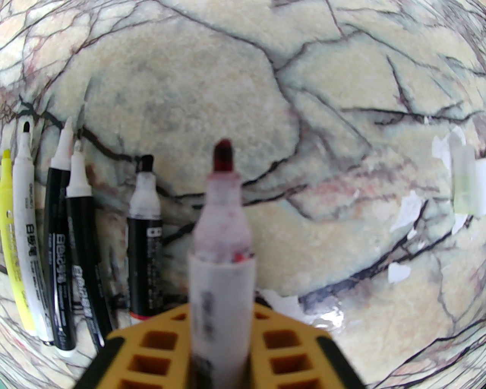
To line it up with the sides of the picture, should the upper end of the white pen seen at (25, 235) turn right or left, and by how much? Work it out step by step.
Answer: Ends: upper (27, 122); lower (51, 345)
Result: Turn it right by 6°
